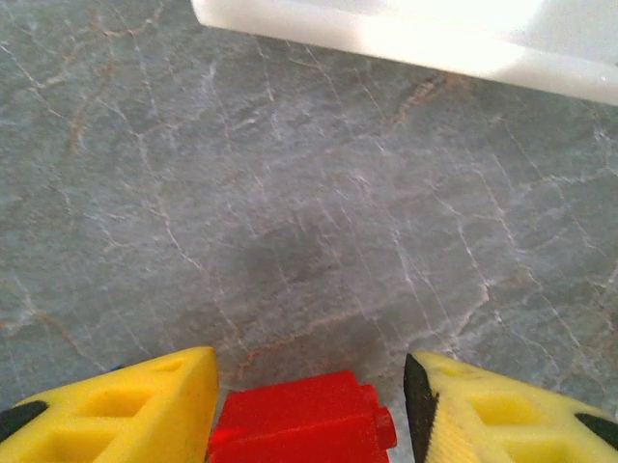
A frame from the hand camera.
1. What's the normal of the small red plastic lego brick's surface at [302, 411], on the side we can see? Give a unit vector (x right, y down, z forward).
[-0.16, -0.99, 0.00]
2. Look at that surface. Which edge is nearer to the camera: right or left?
The right edge
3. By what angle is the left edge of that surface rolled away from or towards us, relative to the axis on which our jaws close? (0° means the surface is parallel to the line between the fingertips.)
Away from us by 8 degrees
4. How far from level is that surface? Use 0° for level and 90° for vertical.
88 degrees
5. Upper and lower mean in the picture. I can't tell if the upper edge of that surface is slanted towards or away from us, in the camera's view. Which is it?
Away from us
